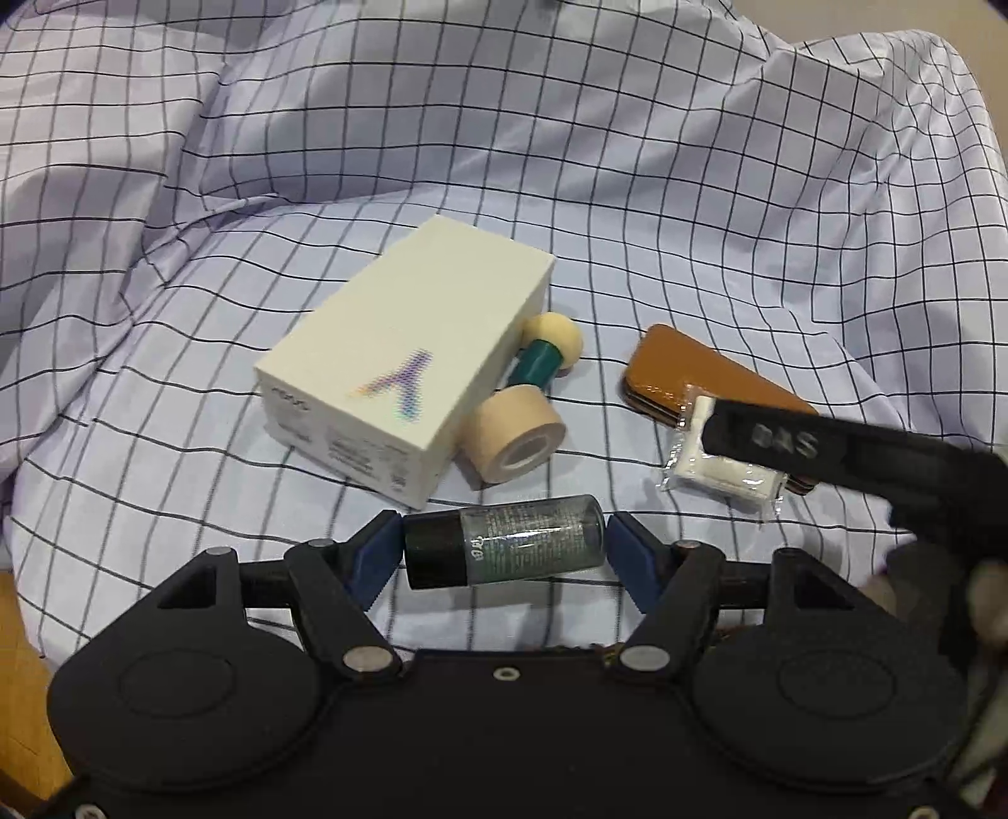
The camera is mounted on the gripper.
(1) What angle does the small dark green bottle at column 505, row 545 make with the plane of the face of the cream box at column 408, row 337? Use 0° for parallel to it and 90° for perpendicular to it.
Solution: 10 degrees
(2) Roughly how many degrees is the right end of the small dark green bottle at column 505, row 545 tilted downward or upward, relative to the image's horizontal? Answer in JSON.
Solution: {"direction": "up", "degrees": 8}
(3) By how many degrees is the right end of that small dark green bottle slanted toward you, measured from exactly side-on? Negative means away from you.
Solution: -5
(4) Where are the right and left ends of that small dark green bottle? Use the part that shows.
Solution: column 605, row 529 and column 405, row 556
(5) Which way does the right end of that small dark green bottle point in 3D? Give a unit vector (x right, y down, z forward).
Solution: (0.99, -0.11, 0.12)
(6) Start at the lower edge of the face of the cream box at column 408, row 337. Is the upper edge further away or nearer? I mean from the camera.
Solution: further away
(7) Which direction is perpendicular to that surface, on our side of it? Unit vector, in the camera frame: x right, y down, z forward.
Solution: (0.19, -0.64, -0.75)
